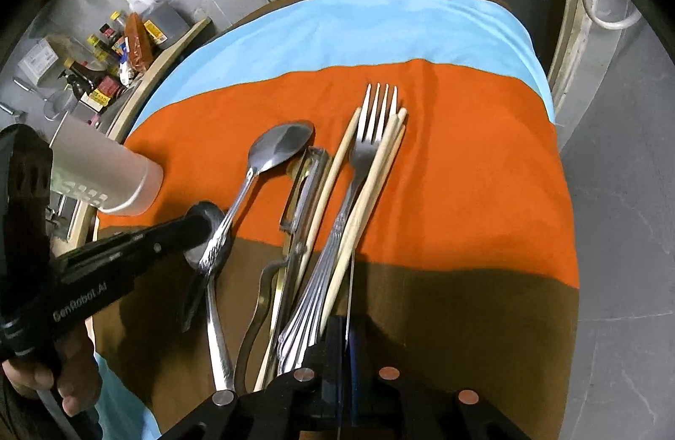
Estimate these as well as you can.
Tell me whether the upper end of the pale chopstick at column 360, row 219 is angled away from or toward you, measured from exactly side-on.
Away.
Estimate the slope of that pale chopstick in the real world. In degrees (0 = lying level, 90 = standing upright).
3 degrees.
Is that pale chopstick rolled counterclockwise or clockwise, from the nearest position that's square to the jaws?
CW.
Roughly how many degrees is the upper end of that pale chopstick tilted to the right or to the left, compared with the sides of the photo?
Right by 21 degrees.
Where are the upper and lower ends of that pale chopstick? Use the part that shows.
column 403, row 107 and column 316, row 331
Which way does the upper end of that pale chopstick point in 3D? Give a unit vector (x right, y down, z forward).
x=0.37, y=-0.88, z=0.29
